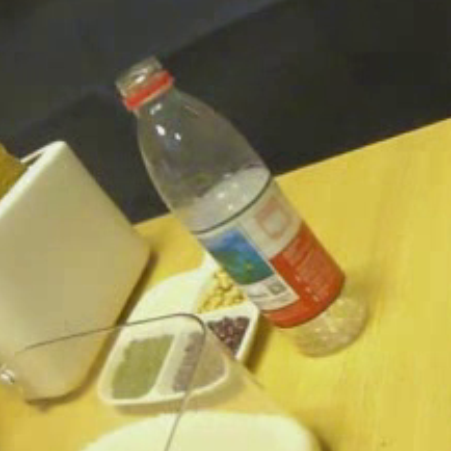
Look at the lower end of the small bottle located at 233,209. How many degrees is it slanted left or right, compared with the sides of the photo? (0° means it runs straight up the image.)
right by 38°

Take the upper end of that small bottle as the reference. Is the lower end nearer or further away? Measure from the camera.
further away

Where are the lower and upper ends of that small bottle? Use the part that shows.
347,343 and 134,66

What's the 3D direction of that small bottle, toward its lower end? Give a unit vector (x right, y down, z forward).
x=0.57, y=0.78, z=0.25

